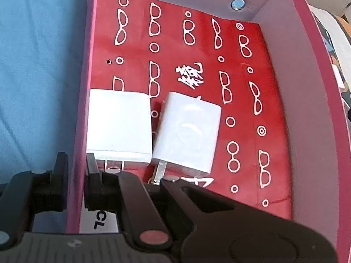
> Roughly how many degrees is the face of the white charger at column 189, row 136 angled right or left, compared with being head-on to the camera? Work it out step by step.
Normal (right, down, forward): (0.34, -0.25, -0.91)
Result: 23 deg right
